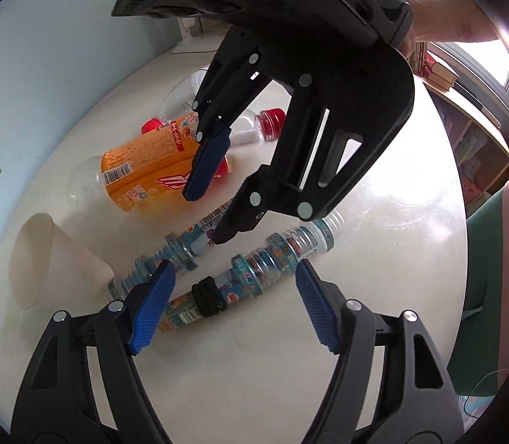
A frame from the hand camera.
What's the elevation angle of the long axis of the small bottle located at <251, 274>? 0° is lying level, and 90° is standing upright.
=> 2 degrees
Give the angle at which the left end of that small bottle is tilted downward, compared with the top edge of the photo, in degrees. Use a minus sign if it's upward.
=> 30
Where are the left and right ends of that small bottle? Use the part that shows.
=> <155, 322> and <342, 217>
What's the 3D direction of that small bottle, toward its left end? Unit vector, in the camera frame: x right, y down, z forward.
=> [-0.86, 0.48, -0.17]
